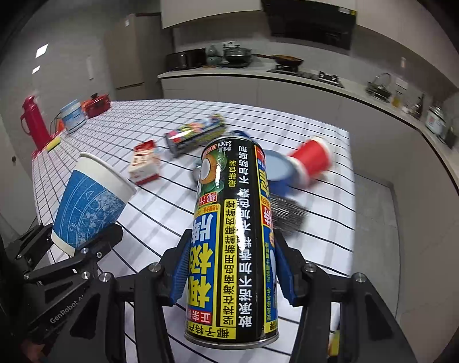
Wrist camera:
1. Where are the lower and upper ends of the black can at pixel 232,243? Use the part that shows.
231,349 and 232,134
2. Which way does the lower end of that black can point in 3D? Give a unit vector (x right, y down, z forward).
x=-0.01, y=0.84, z=-0.55
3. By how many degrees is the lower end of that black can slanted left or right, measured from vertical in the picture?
0 degrees.
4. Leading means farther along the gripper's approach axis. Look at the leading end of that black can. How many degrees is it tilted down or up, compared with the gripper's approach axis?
Up by 44 degrees.
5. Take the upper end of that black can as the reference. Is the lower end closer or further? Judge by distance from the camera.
Closer.
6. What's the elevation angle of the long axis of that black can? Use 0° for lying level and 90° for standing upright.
13 degrees.
